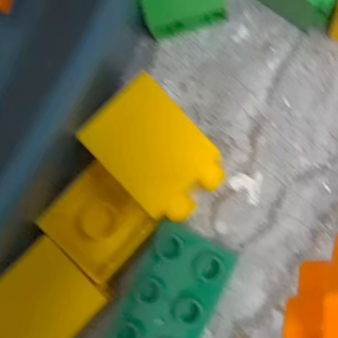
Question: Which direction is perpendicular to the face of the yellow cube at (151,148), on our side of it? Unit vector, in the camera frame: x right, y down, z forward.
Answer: x=-0.15, y=-0.06, z=-0.99

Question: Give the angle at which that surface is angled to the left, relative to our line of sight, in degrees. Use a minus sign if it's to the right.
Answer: 10

